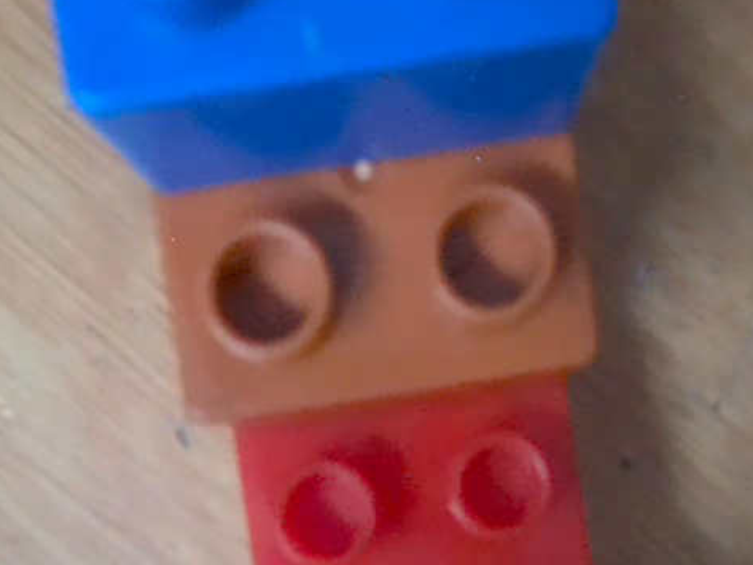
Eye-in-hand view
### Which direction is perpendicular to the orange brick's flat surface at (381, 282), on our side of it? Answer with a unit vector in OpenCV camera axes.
x=-0.04, y=-0.12, z=-0.99

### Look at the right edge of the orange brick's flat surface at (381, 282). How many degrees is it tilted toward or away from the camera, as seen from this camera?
Toward by 2°.

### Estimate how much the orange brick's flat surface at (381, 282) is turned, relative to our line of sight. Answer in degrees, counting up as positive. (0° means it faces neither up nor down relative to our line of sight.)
7

